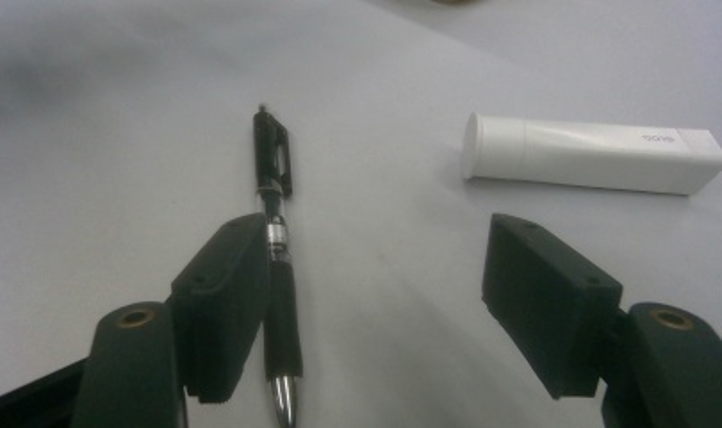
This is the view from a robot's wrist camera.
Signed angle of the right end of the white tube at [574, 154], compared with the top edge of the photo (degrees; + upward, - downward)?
-5
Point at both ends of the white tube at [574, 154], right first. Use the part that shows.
[721, 167] and [464, 144]
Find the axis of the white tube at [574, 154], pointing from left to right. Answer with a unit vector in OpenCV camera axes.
x=1.00, y=0.10, z=0.00
